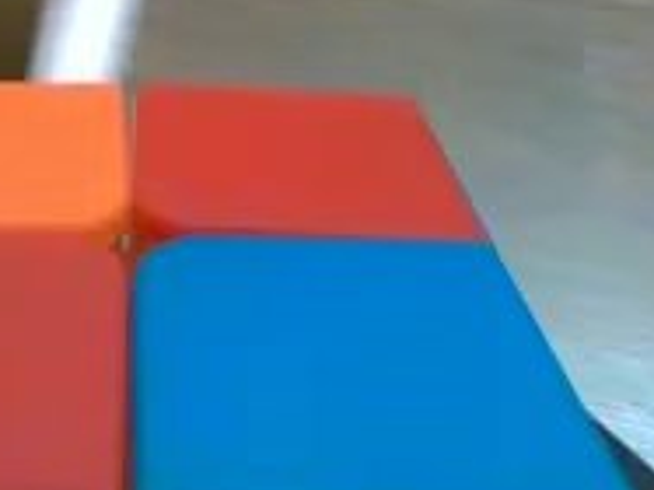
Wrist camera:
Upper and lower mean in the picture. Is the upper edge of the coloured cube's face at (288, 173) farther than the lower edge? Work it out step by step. Normal (right, down, forward): [0.14, -0.83, -0.54]
Result: Yep.
